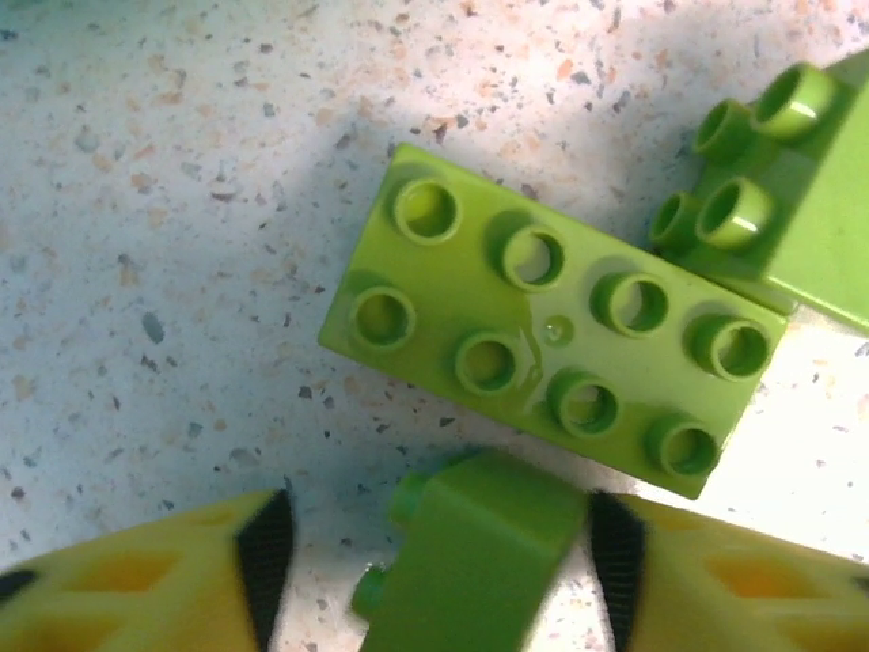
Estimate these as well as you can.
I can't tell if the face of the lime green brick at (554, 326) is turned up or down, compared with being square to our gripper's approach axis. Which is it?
Up
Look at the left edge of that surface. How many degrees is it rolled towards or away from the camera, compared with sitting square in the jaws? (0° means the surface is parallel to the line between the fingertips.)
Towards the camera by 1°
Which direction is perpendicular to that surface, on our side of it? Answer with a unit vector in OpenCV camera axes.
(0.00, 0.13, -0.99)
